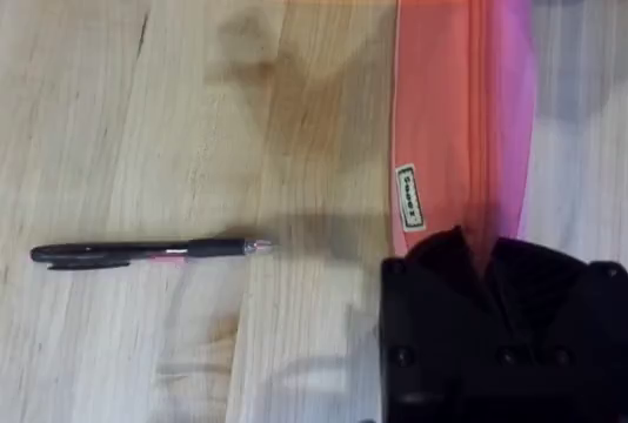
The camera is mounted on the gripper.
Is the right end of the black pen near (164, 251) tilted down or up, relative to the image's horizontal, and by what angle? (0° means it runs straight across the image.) Up by 4°.
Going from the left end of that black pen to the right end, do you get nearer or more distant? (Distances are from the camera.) Nearer.
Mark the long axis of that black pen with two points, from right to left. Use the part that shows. (272, 244) and (31, 259)
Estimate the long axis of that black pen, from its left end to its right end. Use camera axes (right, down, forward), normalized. (0.99, -0.06, -0.10)
